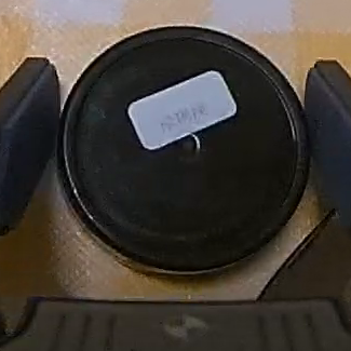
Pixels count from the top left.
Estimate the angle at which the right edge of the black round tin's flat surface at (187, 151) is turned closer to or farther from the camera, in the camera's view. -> 7 degrees farther from the camera
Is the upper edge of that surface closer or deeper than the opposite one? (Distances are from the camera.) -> deeper
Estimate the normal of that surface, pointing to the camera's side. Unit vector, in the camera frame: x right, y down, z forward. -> x=0.11, y=-0.14, z=-0.98
